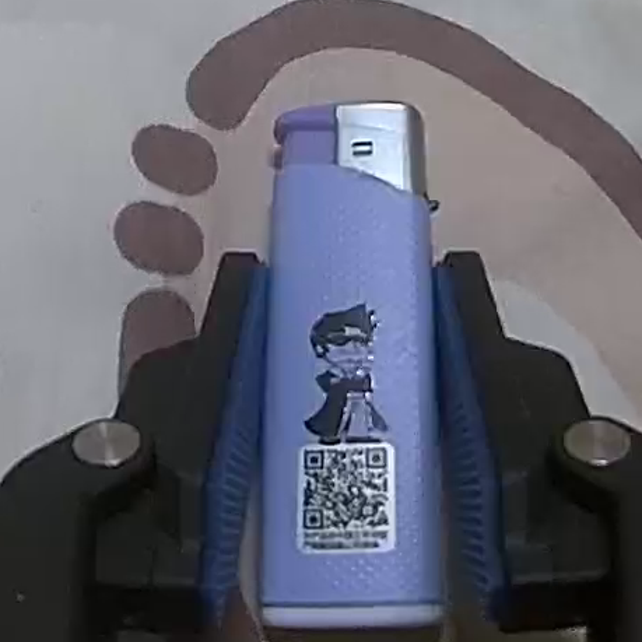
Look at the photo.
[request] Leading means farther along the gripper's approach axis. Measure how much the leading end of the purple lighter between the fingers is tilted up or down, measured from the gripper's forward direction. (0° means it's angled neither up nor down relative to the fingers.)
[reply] 39° up
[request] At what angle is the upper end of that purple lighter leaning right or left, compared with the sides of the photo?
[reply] 1° right
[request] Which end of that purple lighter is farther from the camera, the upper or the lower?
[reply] the upper end
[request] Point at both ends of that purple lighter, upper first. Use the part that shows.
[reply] (356, 102) and (349, 629)
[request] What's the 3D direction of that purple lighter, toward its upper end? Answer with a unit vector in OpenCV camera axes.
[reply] [0.03, -0.95, 0.31]
